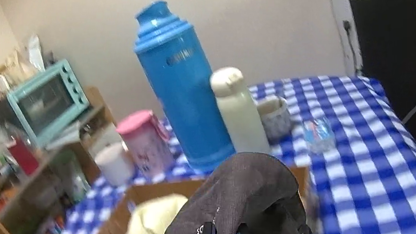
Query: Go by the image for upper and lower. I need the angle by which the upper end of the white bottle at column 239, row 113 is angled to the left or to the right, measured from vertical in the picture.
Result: left by 20 degrees
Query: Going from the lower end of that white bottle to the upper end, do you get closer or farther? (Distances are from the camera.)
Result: closer
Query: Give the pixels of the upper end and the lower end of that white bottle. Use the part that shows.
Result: column 222, row 68 and column 255, row 158
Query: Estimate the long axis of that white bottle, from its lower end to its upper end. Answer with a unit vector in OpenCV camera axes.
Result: (-0.36, -0.85, -0.39)
